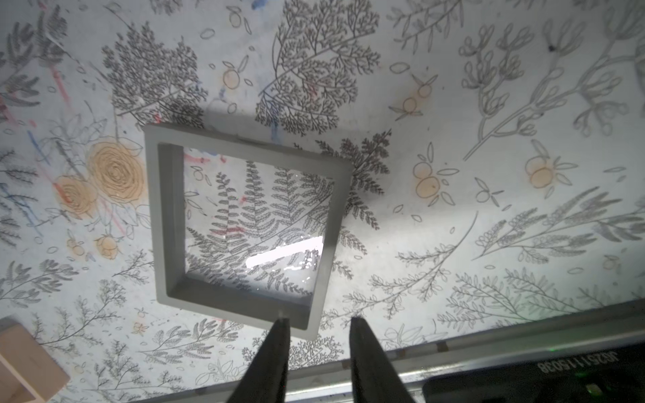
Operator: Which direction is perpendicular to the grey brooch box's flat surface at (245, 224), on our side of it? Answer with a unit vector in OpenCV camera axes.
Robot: x=-0.09, y=0.32, z=-0.94
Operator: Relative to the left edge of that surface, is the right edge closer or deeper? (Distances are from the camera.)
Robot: closer
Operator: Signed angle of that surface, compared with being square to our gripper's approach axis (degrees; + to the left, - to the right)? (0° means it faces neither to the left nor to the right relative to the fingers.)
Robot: 6
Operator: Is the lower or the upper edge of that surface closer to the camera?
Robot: upper
